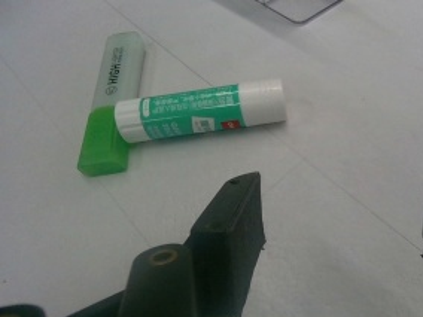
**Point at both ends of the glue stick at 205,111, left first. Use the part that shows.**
117,126 and 284,98

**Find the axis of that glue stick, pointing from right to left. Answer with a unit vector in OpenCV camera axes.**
x=-0.96, y=0.18, z=0.23

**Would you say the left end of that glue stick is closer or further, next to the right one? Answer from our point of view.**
Further.

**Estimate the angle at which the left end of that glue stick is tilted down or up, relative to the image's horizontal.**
Down by 10 degrees.

